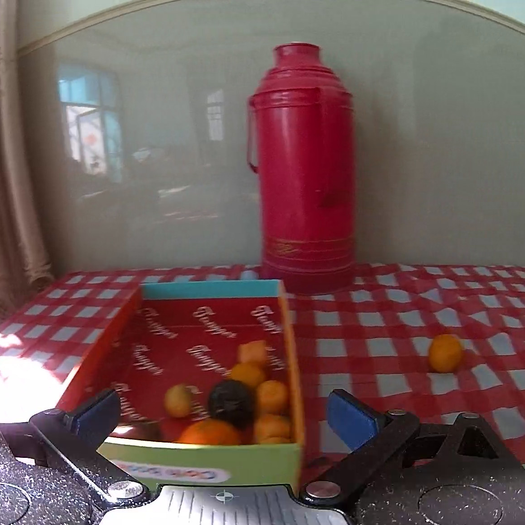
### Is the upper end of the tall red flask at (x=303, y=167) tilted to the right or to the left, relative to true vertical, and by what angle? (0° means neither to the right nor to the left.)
Left by 3°.

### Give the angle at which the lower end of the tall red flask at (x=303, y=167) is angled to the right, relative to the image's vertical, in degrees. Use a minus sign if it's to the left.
6

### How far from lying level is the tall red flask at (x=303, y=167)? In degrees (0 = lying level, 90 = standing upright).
87°.

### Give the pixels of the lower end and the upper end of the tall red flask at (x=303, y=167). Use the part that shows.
(x=311, y=294) and (x=286, y=43)

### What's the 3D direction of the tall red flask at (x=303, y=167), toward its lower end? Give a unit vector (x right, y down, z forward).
x=0.09, y=0.94, z=0.34

